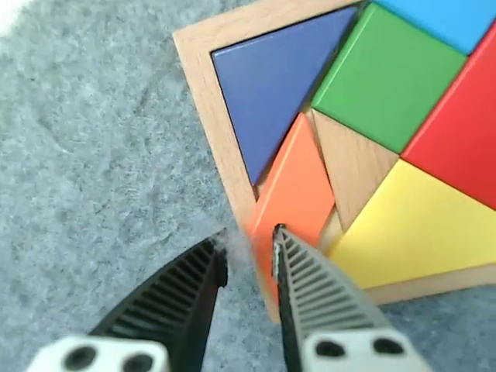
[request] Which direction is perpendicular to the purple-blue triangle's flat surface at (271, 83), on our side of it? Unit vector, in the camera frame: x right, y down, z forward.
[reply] x=-0.08, y=0.31, z=-0.95
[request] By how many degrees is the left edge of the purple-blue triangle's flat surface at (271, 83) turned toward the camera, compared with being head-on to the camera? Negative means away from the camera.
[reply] -1
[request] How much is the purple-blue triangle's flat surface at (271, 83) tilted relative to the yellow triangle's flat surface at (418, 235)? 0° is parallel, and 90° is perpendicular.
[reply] 2 deg.
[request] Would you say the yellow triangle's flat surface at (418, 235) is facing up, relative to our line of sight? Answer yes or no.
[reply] No.
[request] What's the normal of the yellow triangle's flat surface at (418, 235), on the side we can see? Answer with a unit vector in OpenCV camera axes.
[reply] x=-0.09, y=0.33, z=-0.94
